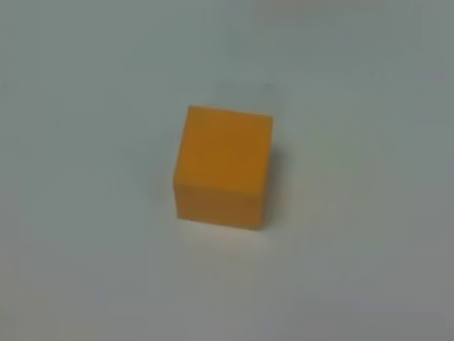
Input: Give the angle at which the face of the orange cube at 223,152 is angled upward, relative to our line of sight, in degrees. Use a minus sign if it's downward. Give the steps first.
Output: Normal (right, down, forward): [0.01, -0.45, -0.89]
Result: 28
